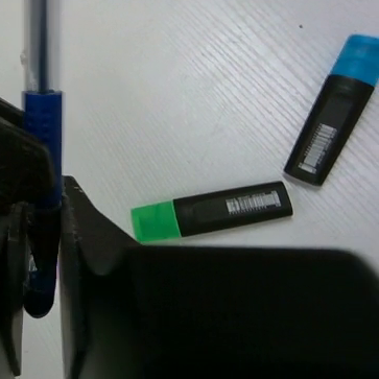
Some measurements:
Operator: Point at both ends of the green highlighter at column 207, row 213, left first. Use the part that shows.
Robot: column 133, row 227 and column 289, row 197
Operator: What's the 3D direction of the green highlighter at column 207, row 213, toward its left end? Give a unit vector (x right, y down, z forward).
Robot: [-0.97, 0.23, 0.06]
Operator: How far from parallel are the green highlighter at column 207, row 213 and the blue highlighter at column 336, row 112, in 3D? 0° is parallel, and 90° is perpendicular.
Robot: 50 degrees
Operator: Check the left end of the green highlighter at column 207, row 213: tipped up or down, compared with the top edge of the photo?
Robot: down
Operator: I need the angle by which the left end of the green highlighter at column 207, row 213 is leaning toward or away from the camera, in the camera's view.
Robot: 2 degrees away from the camera
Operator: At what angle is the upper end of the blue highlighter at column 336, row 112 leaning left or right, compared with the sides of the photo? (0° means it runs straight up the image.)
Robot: 27 degrees right
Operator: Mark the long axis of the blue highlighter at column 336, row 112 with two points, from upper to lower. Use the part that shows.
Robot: column 373, row 37 and column 302, row 180
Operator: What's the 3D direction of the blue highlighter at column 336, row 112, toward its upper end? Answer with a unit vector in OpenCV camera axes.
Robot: [0.45, -0.89, 0.04]
